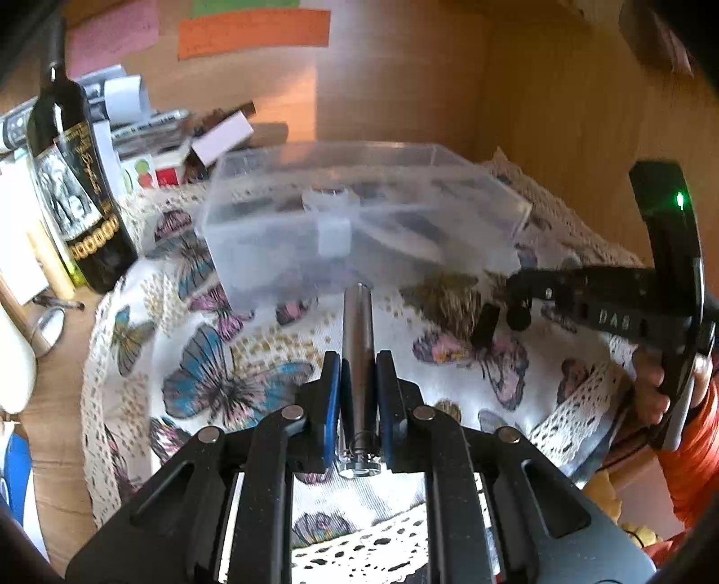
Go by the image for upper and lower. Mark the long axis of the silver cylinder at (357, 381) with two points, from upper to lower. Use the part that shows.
(357, 284) and (358, 477)
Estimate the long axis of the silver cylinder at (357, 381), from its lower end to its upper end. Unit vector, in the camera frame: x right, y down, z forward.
x=-0.01, y=-0.66, z=0.75
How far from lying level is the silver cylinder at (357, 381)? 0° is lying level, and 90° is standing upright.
4 degrees.
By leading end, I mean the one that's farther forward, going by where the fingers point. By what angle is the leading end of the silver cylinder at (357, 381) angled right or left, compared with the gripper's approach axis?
0 degrees.
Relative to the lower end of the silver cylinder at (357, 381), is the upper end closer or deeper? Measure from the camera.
Deeper.
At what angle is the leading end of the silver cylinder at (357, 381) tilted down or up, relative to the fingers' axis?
26 degrees up.
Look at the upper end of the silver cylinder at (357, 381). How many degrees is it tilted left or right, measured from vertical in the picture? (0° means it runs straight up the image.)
0 degrees.
